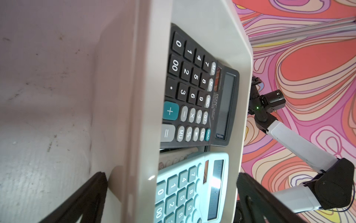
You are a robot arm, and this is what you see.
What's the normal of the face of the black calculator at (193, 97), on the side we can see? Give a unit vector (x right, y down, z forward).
[0.65, 0.11, -0.75]

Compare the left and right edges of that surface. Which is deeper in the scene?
the right edge

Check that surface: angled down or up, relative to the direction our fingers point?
up

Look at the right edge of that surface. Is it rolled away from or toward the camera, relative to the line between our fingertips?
away from the camera

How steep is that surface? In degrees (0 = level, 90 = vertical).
9 degrees

